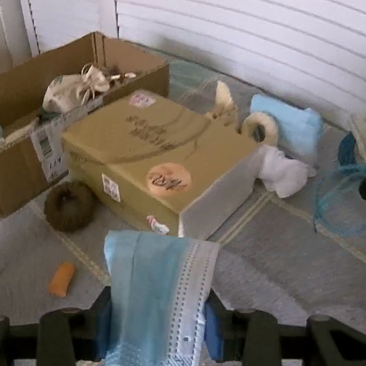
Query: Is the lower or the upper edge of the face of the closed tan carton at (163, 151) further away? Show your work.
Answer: Normal (right, down, forward): [0.03, -0.69, -0.72]
Result: Upper
